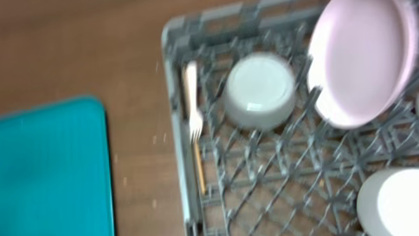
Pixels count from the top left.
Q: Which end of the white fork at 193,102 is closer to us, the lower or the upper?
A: The lower end
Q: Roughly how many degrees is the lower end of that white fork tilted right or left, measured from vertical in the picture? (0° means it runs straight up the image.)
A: Right by 5°
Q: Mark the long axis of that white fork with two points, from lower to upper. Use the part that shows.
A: 197,141 and 189,61
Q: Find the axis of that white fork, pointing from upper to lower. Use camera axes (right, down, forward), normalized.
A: [0.10, 0.89, -0.45]
